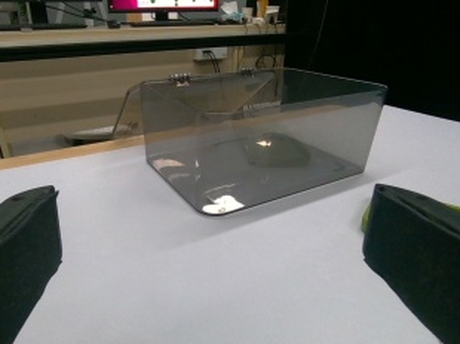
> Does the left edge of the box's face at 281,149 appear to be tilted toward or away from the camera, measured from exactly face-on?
toward the camera
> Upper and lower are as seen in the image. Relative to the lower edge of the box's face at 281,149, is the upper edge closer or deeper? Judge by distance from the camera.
closer
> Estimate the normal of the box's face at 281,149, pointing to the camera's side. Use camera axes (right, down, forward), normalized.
[0.54, 0.41, -0.73]
